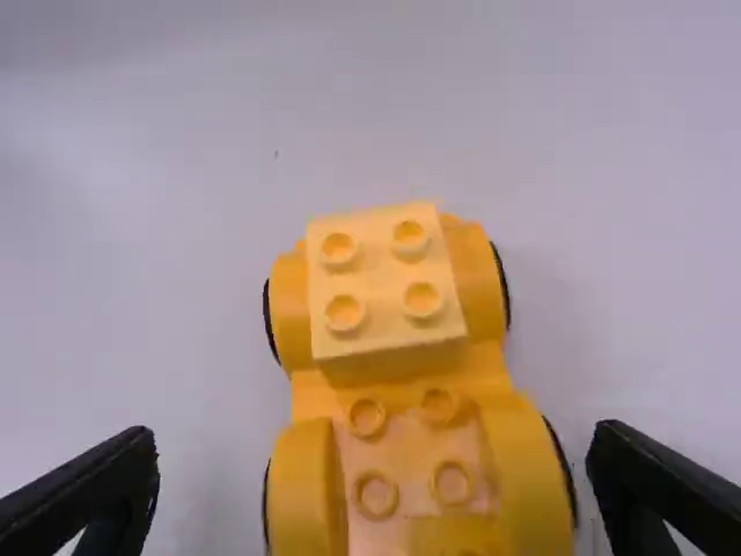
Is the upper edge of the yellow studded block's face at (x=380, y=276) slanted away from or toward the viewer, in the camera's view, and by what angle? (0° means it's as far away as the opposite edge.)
away by 30°
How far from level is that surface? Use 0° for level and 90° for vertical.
3°
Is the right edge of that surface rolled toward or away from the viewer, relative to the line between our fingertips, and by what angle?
toward by 6°
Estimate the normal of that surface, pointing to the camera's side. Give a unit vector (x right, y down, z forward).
[-0.12, -0.49, -0.86]
